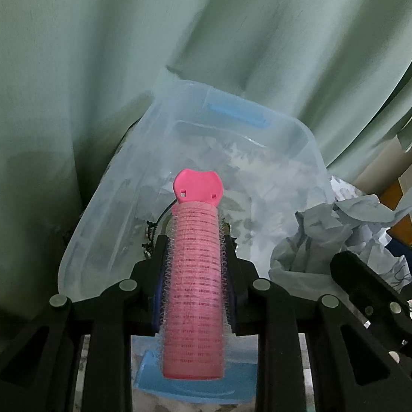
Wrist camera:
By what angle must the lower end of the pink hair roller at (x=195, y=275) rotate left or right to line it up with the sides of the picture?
Turn it right by 2 degrees

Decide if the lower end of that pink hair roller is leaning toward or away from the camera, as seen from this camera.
Toward

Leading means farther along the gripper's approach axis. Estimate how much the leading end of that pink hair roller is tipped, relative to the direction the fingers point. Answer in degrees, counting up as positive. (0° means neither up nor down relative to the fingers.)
27

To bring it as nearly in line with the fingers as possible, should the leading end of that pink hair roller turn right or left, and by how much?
Turn it left by 3 degrees

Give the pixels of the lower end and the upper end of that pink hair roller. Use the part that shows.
(x=192, y=379) and (x=198, y=169)

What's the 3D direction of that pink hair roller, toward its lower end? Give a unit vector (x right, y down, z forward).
x=0.01, y=0.75, z=-0.66

